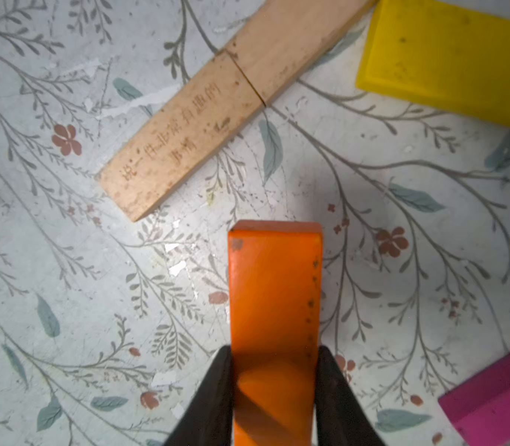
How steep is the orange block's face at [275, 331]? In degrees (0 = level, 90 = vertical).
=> 7°.
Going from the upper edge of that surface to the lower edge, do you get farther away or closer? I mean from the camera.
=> Farther away.
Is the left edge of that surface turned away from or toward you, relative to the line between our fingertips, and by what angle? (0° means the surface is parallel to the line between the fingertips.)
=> Toward by 1°.
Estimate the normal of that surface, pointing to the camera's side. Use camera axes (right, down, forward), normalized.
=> [-0.09, 0.15, -0.99]
